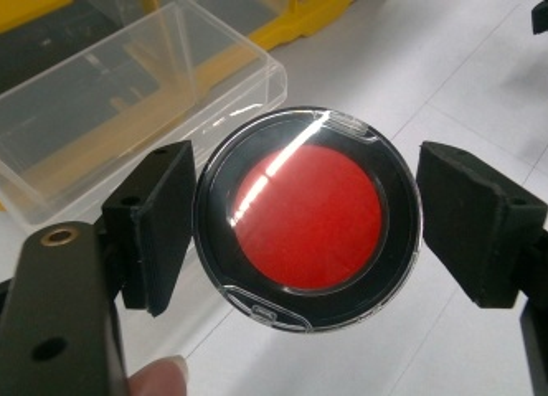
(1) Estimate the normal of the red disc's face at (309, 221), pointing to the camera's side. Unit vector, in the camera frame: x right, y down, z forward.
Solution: [-0.03, -0.22, -0.97]
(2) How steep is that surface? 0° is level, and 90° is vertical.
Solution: 17°
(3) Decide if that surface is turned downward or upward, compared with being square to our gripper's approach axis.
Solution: up
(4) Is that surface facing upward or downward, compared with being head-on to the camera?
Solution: up
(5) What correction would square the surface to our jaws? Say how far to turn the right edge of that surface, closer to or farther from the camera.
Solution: turn it 1° farther from the camera
